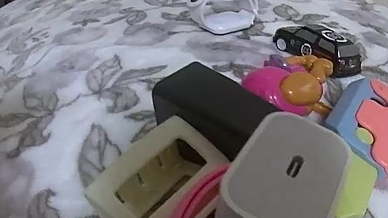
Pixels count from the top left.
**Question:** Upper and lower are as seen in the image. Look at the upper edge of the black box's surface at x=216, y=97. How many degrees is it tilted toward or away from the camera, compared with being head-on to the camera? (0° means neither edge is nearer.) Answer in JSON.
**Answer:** {"direction": "away", "degrees": 50}

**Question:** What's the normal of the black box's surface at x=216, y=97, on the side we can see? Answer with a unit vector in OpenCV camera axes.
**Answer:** (-0.03, -0.74, -0.67)

